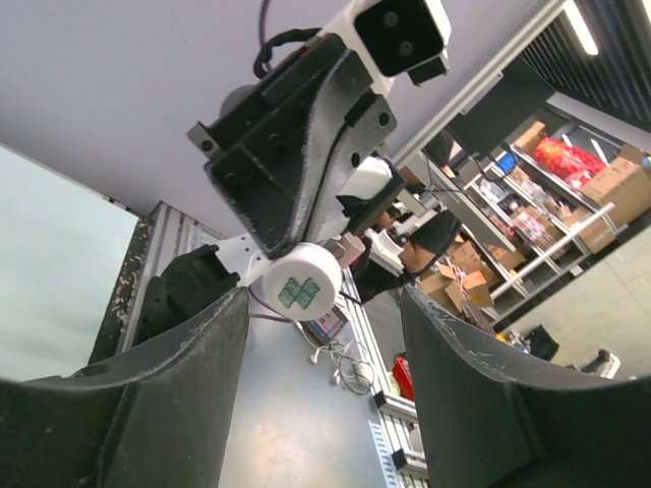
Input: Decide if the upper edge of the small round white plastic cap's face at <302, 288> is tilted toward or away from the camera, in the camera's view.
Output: Toward
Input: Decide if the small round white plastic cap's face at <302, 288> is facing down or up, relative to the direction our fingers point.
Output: Up
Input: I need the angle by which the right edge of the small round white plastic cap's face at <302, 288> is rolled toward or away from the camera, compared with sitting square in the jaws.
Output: 9° toward
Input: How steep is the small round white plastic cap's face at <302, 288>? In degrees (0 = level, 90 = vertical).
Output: 87°
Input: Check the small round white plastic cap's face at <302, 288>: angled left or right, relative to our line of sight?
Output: Left
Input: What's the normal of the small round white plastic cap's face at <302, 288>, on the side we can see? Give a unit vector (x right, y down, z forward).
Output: (-0.16, 0.40, -0.90)
